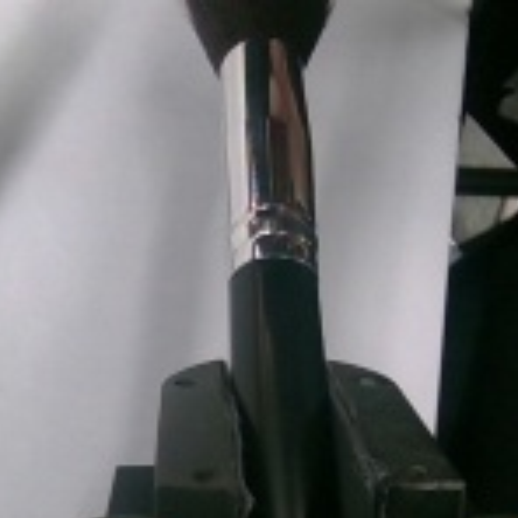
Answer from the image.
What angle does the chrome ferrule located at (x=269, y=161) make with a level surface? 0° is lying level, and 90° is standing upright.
4°
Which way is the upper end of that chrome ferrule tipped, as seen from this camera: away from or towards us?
away
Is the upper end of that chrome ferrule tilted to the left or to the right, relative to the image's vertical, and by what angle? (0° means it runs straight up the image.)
left by 3°
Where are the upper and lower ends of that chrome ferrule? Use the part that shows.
(x=262, y=40) and (x=276, y=271)
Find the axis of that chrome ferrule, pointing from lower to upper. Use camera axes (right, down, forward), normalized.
[-0.05, -0.81, 0.58]
